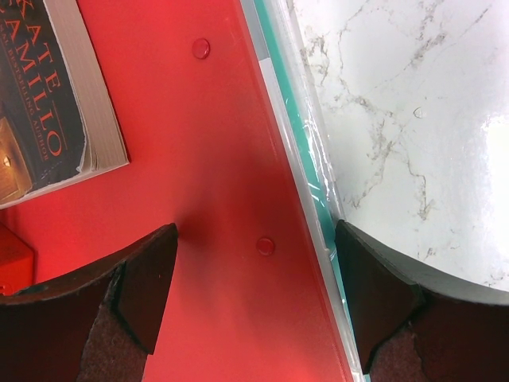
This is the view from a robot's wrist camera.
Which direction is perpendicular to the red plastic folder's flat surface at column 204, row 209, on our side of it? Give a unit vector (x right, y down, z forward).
x=-0.33, y=0.19, z=-0.93
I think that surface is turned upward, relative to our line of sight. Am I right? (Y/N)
N
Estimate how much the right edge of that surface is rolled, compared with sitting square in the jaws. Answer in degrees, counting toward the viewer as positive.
18
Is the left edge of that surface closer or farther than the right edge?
Farther.
